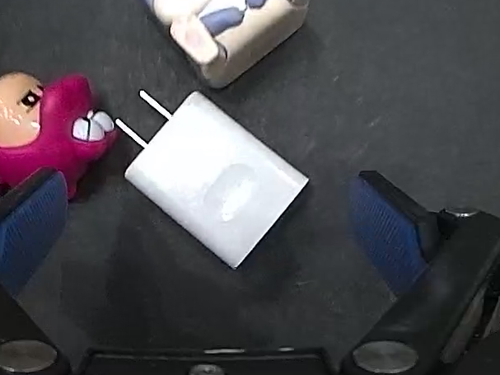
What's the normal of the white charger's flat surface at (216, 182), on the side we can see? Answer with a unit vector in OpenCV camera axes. x=-0.06, y=0.02, z=-1.00
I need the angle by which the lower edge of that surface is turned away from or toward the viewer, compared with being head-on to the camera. 1 deg away from the viewer
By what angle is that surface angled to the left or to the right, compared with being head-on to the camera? 7 deg to the left
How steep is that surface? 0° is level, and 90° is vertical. 6 deg
